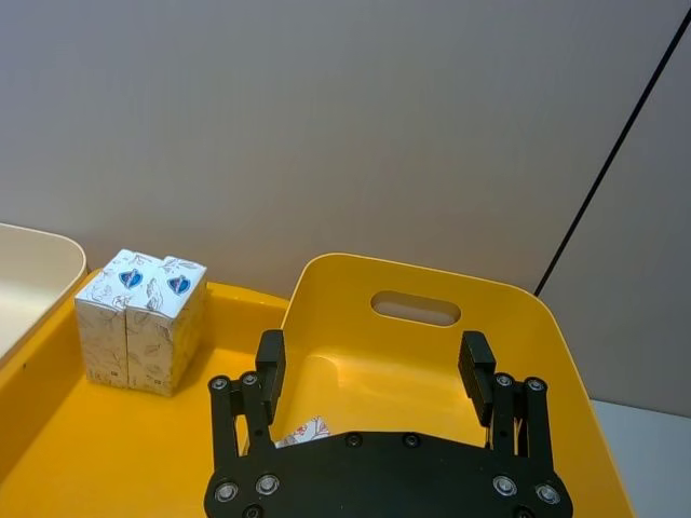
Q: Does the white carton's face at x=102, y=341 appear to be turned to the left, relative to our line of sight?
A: Yes
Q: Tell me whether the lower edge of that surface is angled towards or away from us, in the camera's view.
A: Away
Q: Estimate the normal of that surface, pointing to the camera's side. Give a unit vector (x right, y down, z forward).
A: x=-0.10, y=0.60, z=-0.80
